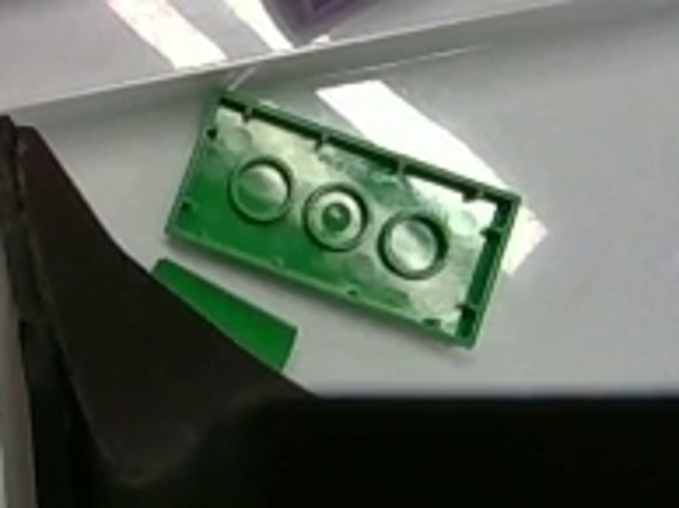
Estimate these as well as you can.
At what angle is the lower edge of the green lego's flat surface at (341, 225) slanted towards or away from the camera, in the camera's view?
4 degrees towards the camera.
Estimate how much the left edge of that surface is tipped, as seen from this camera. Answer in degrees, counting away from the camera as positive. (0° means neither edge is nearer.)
-6
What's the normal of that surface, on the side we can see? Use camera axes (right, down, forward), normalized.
(0.10, -0.04, -0.99)
